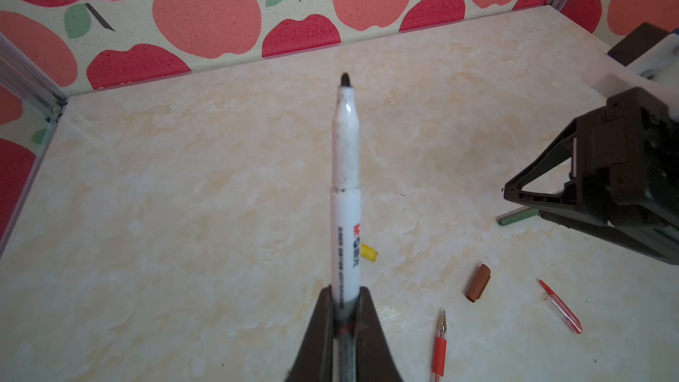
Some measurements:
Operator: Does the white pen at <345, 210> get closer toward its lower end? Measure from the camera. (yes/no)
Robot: no
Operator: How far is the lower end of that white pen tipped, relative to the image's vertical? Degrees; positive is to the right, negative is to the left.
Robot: 0
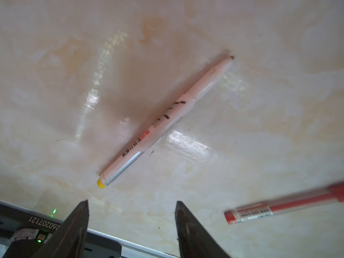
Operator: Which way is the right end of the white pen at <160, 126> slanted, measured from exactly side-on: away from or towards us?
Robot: towards us
